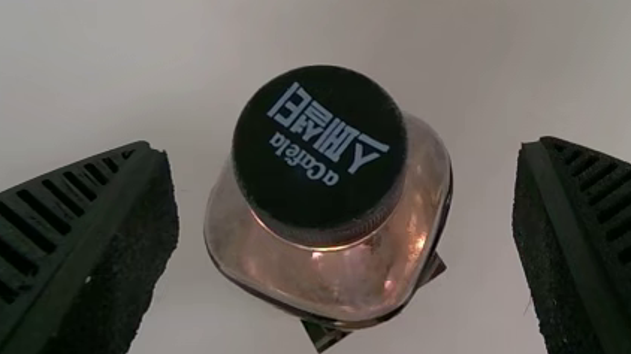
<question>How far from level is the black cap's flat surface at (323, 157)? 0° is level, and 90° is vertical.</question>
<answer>1 deg</answer>
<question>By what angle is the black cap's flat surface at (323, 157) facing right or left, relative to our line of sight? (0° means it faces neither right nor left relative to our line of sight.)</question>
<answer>left by 3 deg</answer>
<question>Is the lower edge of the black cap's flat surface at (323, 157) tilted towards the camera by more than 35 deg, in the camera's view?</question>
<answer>nope</answer>
